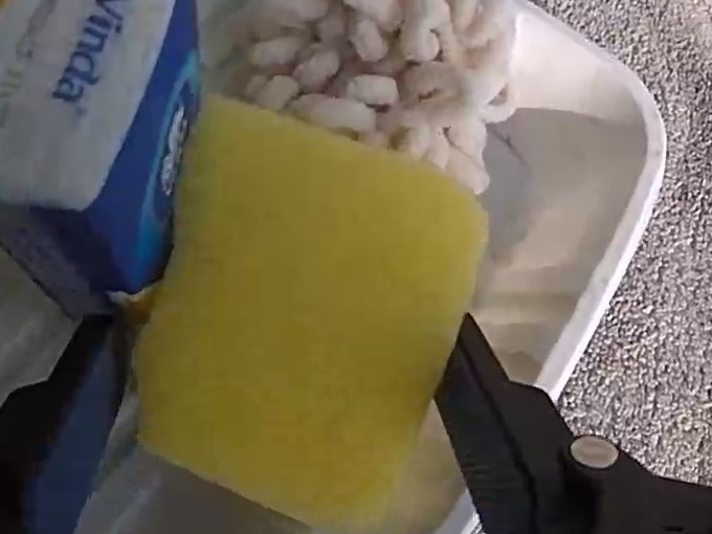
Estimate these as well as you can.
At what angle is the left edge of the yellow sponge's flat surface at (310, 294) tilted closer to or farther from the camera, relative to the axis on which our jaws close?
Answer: Farther from the camera by 6 degrees
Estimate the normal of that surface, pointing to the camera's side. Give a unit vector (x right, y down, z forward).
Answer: [0.02, -0.14, -0.99]
